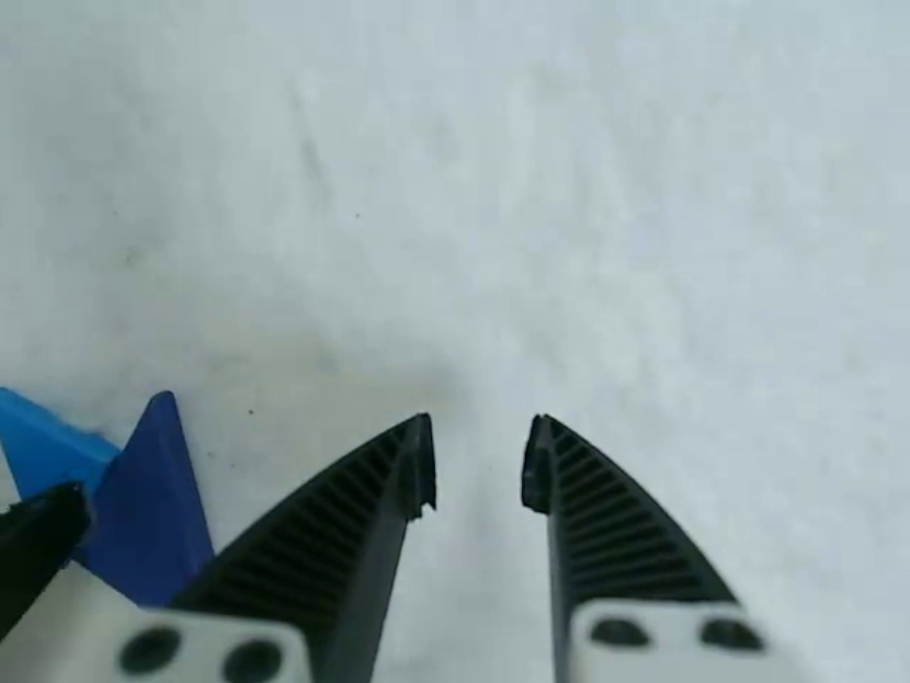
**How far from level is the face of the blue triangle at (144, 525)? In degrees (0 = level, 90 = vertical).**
2 degrees

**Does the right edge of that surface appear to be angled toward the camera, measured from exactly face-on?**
yes

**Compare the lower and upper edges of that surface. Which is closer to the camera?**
upper

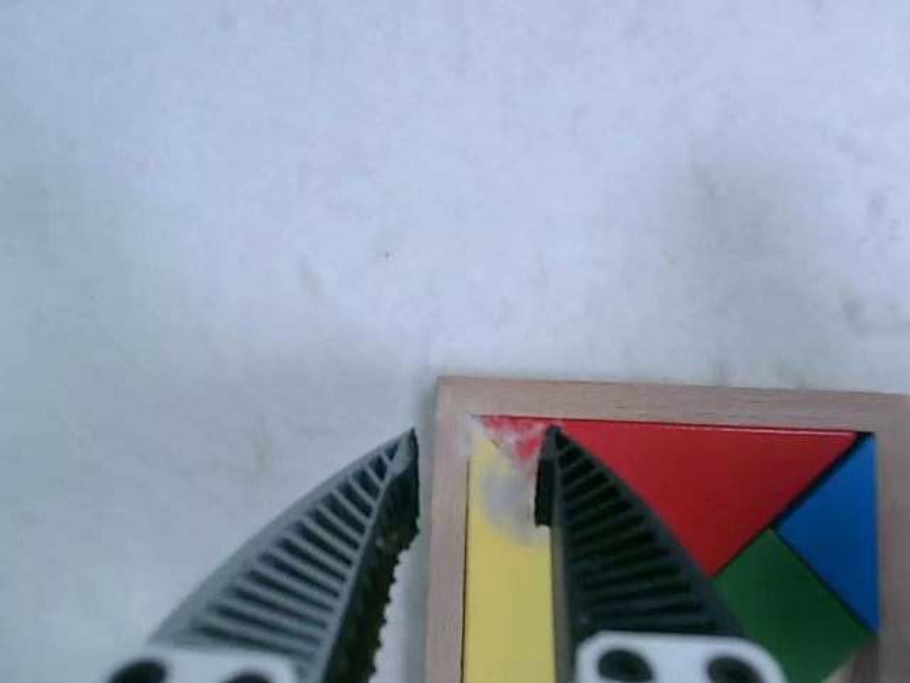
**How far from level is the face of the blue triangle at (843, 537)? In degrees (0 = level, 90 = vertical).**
2 degrees

